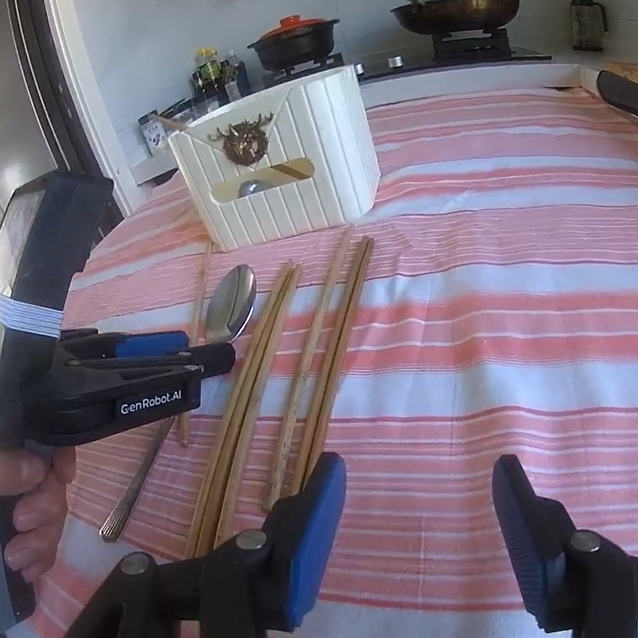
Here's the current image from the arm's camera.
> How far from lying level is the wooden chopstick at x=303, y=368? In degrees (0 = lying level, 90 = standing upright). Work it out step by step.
Ends: upper x=349, y=226; lower x=268, y=512
Axis, lower to upper (right, down, forward): (0.21, -0.69, 0.70)
Up: (-0.34, -0.74, -0.59)
Result: 2 degrees
